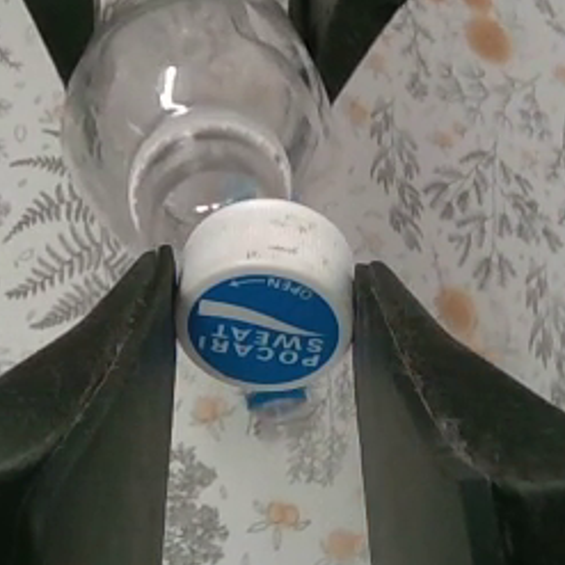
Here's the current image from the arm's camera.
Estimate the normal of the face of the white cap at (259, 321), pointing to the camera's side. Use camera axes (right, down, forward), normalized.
x=-0.01, y=0.62, z=-0.78
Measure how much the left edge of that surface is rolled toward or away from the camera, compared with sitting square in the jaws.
1° away from the camera.
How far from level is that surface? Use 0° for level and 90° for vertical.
63°.
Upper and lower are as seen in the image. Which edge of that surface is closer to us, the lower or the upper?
The upper edge.
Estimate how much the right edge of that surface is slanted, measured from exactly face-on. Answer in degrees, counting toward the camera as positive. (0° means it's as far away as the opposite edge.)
3
